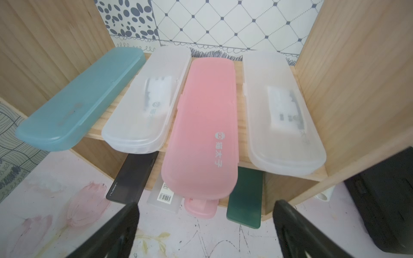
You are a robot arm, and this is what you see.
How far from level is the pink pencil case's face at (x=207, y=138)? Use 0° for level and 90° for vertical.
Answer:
3 degrees
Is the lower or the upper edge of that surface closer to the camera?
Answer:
The lower edge
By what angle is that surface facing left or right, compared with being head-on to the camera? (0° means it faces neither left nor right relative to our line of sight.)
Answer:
3 degrees left
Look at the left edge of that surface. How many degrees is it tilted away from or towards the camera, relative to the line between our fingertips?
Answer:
3 degrees away from the camera
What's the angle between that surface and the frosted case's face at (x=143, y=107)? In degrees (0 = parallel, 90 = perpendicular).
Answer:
4 degrees
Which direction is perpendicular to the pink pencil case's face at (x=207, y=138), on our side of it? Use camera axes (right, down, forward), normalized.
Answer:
(-0.04, -0.64, -0.77)
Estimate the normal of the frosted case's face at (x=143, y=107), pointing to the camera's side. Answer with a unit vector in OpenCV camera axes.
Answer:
(-0.02, -0.60, -0.80)
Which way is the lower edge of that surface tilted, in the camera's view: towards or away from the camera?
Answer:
Towards the camera
